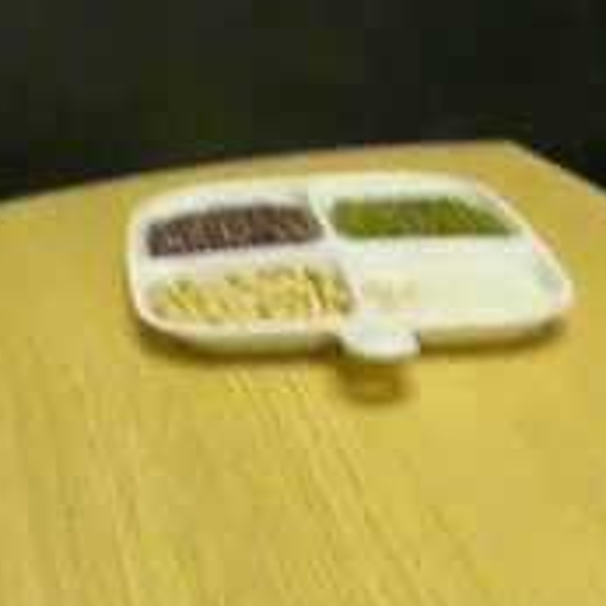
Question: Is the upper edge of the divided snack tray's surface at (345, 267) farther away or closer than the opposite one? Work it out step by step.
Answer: Normal (right, down, forward): (-0.13, -0.88, -0.47)
Result: Farther away.

